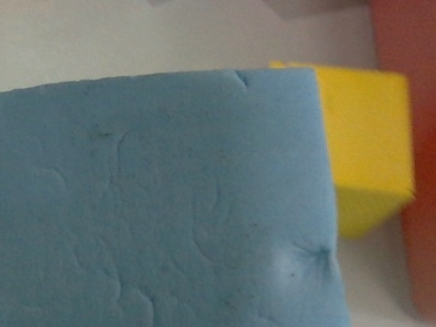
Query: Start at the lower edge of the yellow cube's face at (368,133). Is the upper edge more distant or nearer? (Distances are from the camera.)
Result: More distant
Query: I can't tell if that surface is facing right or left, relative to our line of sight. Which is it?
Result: Right
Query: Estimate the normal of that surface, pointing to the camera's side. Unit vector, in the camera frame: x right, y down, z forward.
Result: x=0.10, y=-0.43, z=-0.90
